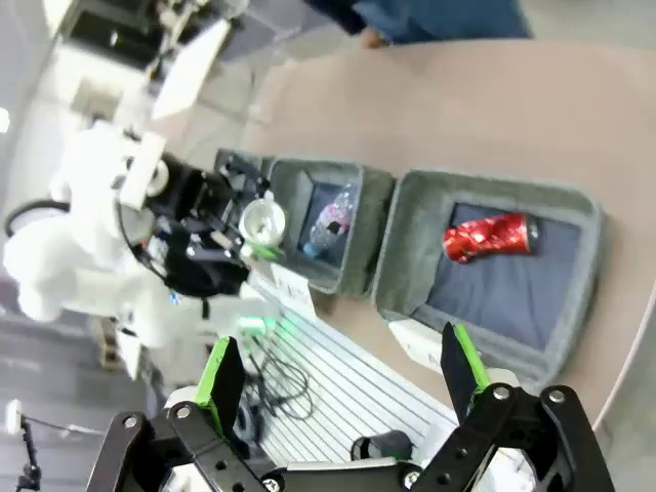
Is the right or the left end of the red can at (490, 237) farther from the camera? Left
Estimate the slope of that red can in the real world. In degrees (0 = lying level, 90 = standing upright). 5 degrees
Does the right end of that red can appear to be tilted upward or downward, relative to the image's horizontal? Up
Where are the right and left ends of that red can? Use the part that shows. (537, 229) and (443, 246)
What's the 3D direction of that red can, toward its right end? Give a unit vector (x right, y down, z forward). (0.62, -0.15, -0.77)
